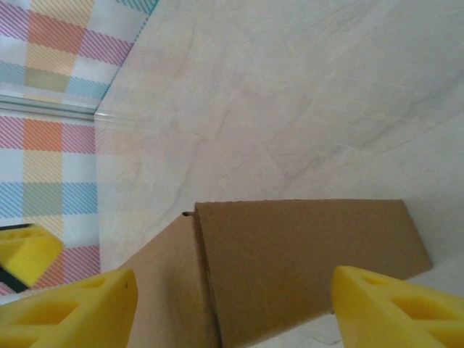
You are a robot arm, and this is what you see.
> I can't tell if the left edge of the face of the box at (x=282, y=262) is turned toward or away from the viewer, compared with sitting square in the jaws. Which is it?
Toward
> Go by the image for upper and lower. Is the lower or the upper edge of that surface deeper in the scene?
Upper
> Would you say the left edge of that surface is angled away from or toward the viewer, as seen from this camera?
Toward
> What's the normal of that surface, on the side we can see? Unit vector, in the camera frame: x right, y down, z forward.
(0.52, -0.47, -0.72)
